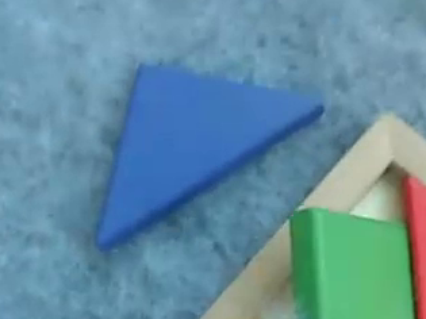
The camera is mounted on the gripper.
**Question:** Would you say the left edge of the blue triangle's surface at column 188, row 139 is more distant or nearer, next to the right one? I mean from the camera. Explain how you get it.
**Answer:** Normal (right, down, forward): [-0.13, -0.28, -0.95]
Result: More distant.

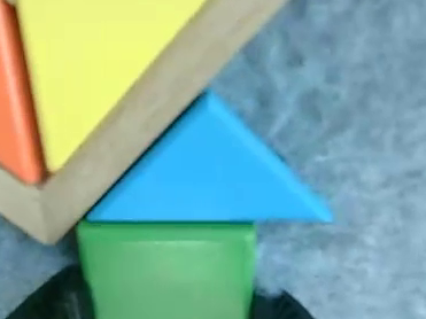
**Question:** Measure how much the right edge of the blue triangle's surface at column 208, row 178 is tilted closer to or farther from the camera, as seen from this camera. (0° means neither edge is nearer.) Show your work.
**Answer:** Normal (right, down, forward): [0.01, 0.41, -0.91]
Result: 0 deg.

